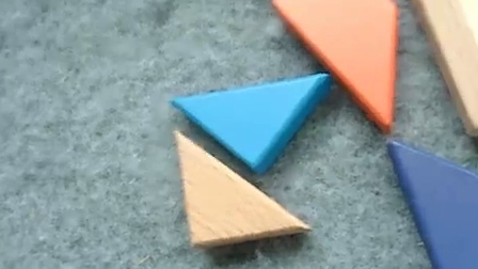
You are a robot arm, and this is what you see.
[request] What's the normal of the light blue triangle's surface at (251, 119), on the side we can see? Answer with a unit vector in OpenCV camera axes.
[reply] (-0.30, -0.28, -0.91)
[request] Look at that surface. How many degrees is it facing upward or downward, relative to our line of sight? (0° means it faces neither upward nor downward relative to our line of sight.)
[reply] 18 degrees up
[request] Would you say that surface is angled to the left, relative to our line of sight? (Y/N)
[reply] Y
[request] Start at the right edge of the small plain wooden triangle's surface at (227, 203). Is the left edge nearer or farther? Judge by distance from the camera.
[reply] Farther
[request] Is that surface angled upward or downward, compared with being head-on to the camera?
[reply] Up
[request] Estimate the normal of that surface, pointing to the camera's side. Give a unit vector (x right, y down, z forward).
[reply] (-0.27, -0.27, -0.92)
